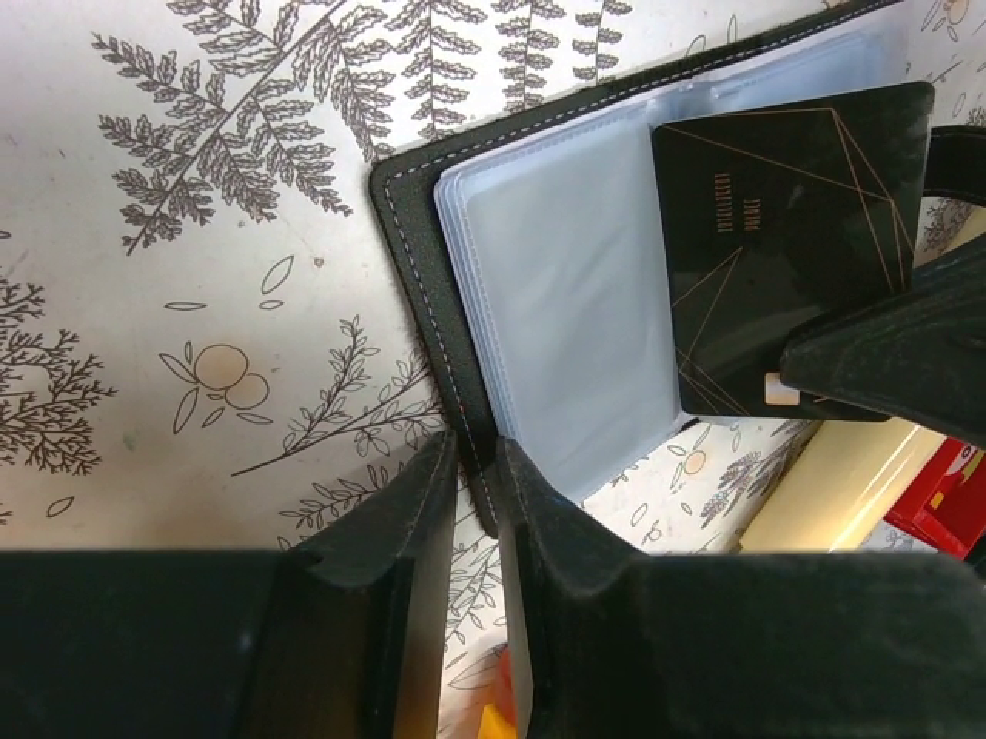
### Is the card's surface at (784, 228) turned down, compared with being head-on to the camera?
Yes

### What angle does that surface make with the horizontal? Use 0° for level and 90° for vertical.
53 deg

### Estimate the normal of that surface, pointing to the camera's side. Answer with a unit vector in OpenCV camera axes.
[-0.40, 0.57, -0.72]

